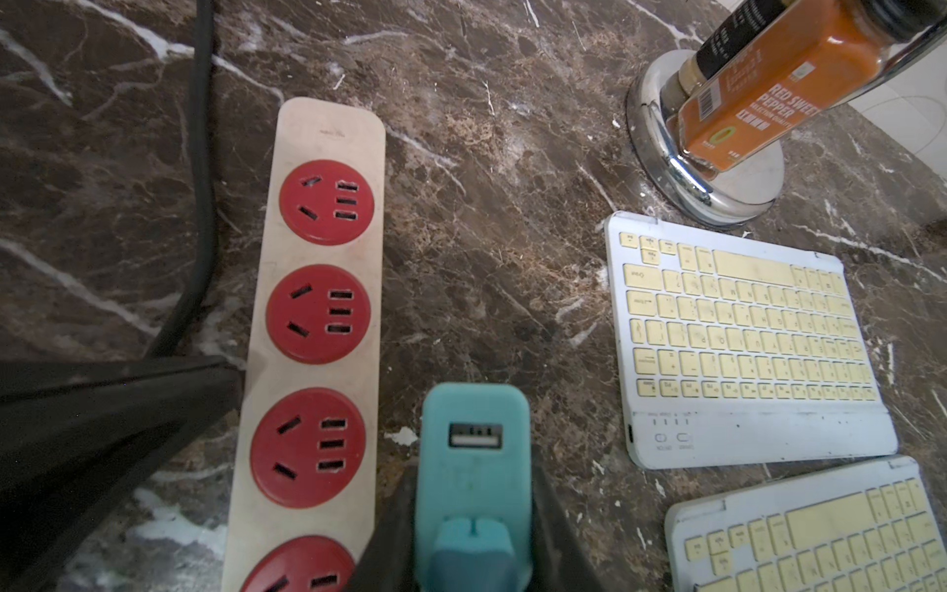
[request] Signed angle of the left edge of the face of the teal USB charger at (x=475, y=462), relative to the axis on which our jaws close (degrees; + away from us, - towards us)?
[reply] 0
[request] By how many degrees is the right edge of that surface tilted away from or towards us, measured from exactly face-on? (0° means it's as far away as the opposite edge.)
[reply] 1° away.
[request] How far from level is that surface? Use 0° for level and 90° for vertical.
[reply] 17°.
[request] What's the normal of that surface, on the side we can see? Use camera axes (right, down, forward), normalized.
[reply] (0.01, -0.33, -0.94)
